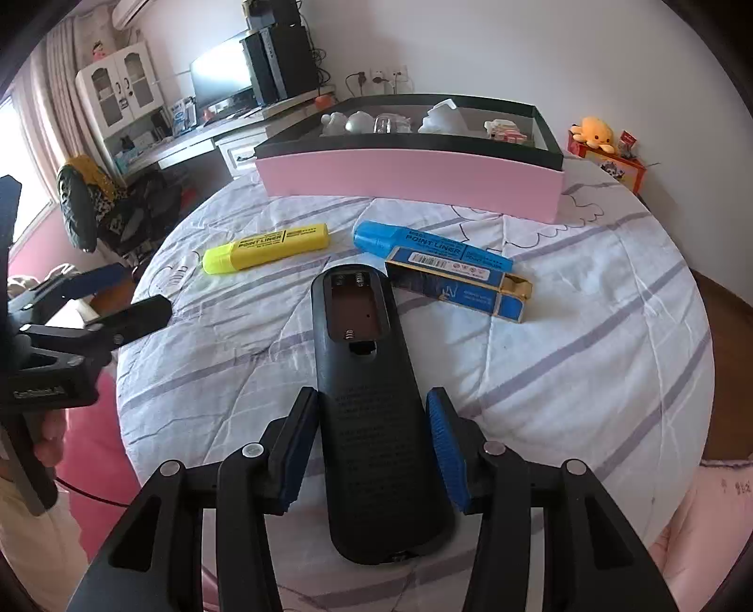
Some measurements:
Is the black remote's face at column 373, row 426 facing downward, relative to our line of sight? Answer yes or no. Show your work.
Normal (right, down, forward): (0.03, -0.69, -0.73)
Result: no
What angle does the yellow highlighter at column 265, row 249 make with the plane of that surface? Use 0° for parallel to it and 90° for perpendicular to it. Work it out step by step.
Ends: right column 329, row 234; left column 202, row 268
Axis, left to right (right, down, forward): (0.98, -0.18, 0.01)
Other normal: (0.03, -0.69, -0.73)
Result: 8°
